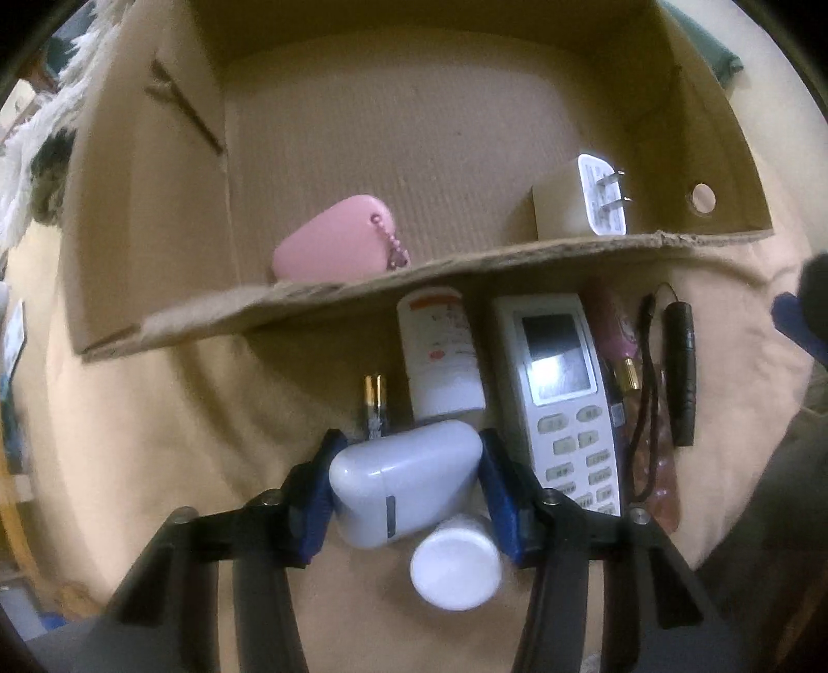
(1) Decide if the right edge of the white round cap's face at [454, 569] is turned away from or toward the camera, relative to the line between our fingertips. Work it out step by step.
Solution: Normal (right, down, forward): x=-0.21, y=-0.35, z=-0.91
Line between the fingertips: x=1.00, y=0.01, z=0.02
Result: toward the camera
